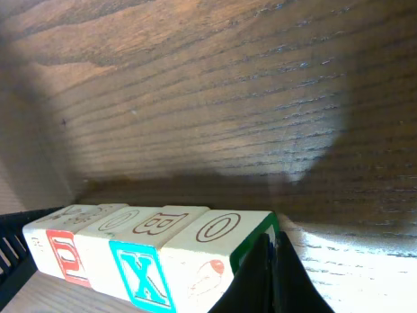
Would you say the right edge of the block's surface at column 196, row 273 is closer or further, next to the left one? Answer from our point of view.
Closer
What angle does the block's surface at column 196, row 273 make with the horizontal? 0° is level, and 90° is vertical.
3°
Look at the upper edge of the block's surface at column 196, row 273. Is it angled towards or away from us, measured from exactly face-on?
Towards
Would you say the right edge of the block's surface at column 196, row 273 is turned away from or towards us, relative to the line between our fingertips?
Towards
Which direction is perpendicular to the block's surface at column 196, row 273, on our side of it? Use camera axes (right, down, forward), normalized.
[-0.61, 0.27, -0.75]
